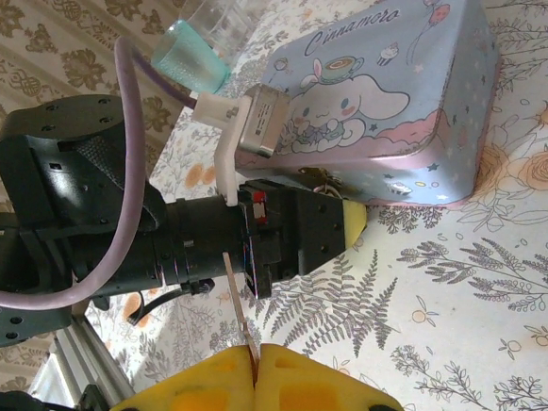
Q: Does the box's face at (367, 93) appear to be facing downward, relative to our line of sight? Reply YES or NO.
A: NO
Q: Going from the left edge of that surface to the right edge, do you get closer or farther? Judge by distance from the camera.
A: closer
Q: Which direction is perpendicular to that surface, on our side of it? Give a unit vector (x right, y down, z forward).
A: x=-0.66, y=-0.39, z=-0.65
